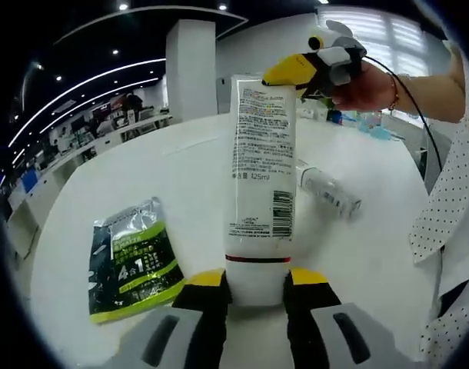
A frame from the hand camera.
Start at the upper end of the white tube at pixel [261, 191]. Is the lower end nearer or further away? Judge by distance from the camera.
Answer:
Nearer
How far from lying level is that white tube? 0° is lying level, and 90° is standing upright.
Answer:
45 deg
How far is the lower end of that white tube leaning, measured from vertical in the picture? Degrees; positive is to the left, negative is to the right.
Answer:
3
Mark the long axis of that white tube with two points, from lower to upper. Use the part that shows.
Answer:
[254, 306] and [266, 76]
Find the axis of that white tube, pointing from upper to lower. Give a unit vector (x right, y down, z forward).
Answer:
(-0.09, 0.97, -0.23)
